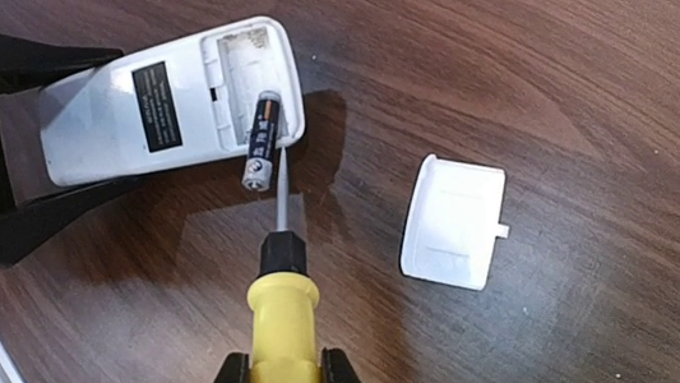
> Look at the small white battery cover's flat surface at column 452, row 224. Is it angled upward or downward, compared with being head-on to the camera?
Upward.
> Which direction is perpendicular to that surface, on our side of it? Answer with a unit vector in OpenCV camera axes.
[-0.18, -0.22, -0.96]
